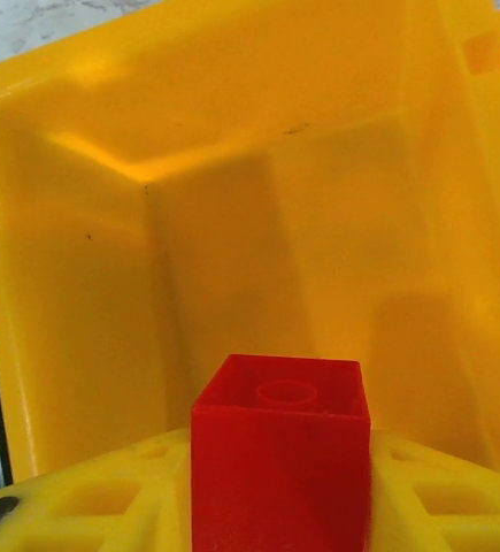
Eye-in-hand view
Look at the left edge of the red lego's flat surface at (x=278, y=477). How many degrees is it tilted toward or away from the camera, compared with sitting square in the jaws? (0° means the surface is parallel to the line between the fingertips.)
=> 2° away from the camera.
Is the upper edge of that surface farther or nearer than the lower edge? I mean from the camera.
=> Nearer.
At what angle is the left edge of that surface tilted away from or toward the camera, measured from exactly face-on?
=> 3° away from the camera.
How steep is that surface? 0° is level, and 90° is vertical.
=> 13°.
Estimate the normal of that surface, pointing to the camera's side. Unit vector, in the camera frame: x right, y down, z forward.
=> (-0.11, 0.07, -0.99)
